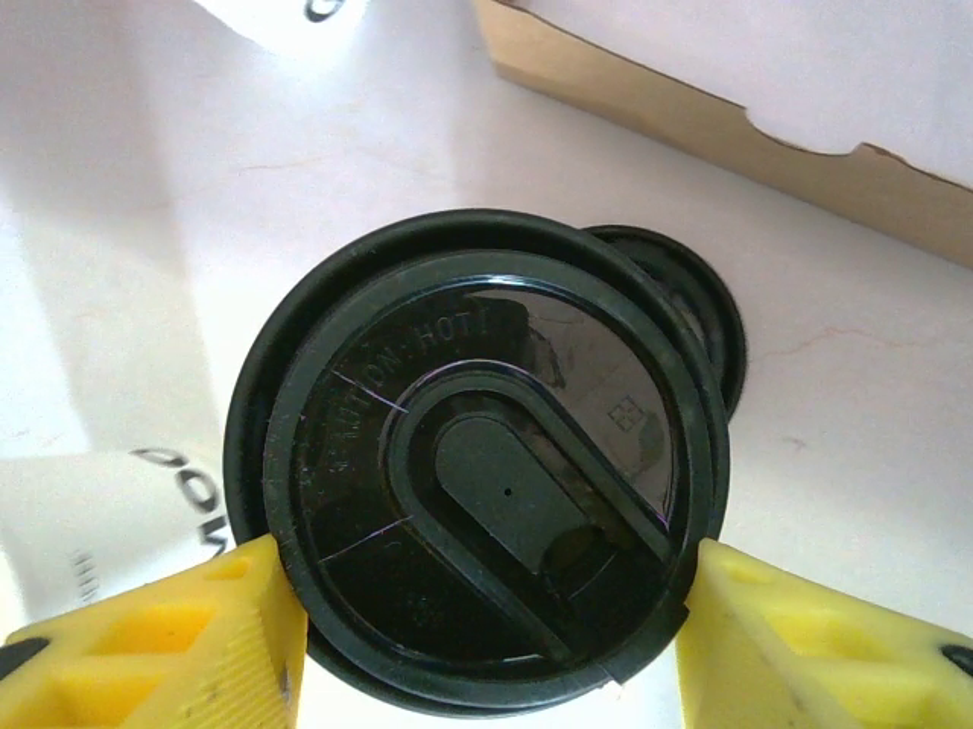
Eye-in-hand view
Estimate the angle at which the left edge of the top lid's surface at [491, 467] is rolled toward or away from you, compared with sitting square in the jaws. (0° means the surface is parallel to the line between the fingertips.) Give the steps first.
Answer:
Normal (right, down, forward): (-0.02, 0.02, -1.00)
Line between the fingertips: (1.00, 0.01, 0.00)
Result: 1° away from me
